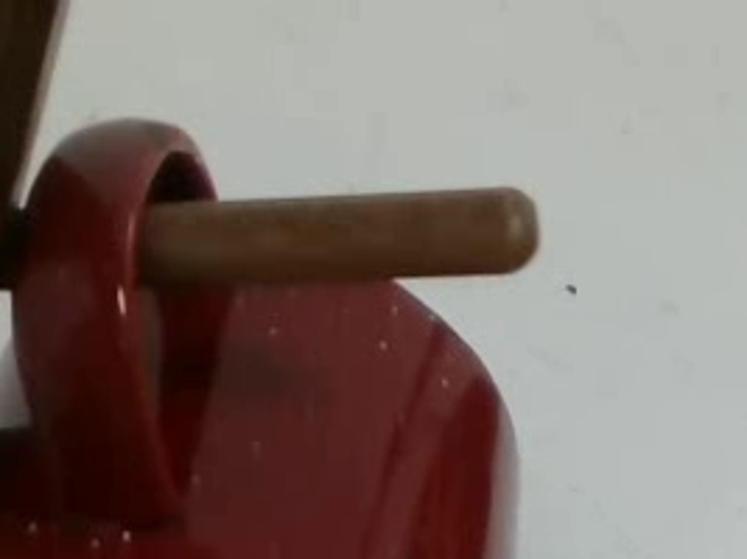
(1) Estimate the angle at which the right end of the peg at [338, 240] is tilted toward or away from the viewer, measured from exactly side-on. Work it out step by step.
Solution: Ends: right [538, 229]; left [142, 251]
Axis, left to right (right, down, forward): [0.95, -0.03, -0.31]
Result: 19 degrees toward
